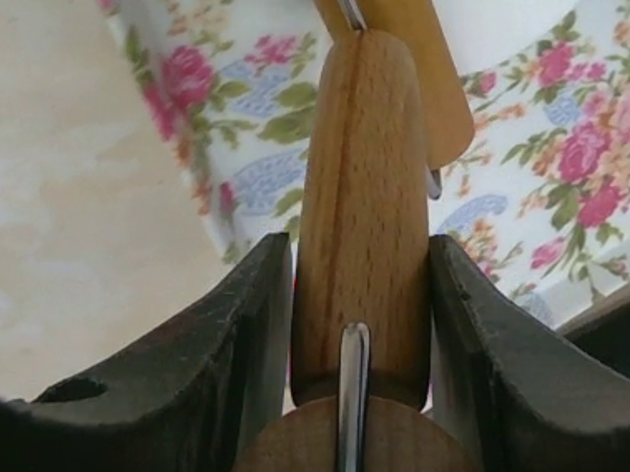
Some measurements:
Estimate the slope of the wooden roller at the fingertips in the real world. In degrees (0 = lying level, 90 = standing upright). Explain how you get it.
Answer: Ends: upper (359, 32); lower (368, 408)
Axis, lower to upper (right, down, forward): [0.02, -0.80, 0.60]
Up: [0.41, 0.57, -0.71]
Result: 61°
